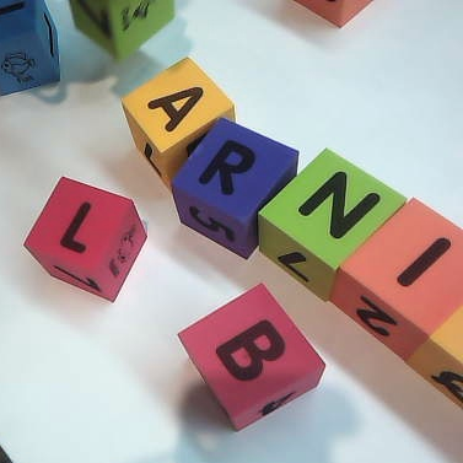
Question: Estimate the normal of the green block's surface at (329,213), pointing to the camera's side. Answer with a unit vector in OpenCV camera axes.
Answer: [-0.05, -0.43, -0.90]

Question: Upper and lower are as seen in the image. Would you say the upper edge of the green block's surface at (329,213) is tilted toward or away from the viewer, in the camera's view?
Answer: away

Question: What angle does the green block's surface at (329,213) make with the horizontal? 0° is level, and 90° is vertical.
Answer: 0 degrees

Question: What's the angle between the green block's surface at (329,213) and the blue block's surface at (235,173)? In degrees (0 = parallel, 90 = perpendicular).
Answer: 1 degree

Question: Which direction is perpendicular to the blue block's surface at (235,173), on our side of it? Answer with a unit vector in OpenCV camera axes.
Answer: [-0.06, -0.42, -0.90]

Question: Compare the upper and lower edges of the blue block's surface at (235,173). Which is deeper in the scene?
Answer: upper

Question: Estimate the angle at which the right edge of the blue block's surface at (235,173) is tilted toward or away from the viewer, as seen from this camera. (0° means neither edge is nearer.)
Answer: toward by 4 degrees

